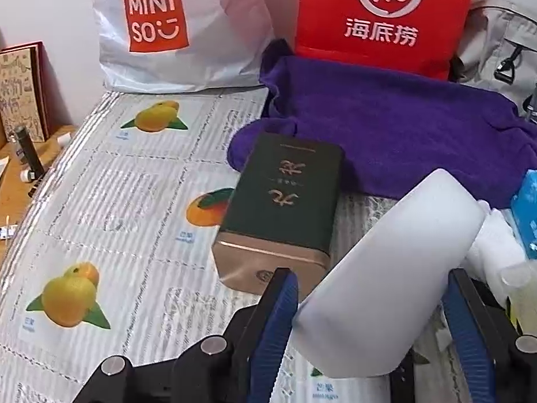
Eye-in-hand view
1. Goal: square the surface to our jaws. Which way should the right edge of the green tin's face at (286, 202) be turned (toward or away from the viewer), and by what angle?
turn it toward the viewer by 11°
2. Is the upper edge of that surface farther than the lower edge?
yep
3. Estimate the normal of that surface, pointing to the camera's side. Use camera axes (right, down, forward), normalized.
(-0.01, -0.66, -0.75)
